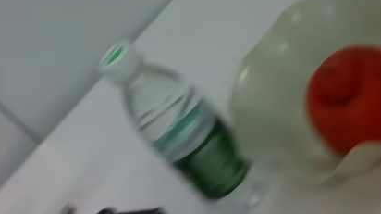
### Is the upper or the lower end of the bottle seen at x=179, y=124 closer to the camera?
Upper.

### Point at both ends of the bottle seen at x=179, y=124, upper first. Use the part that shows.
x=109, y=49 and x=254, y=205

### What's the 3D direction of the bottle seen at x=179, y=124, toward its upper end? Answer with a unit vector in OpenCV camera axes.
(-0.64, -0.69, -0.35)

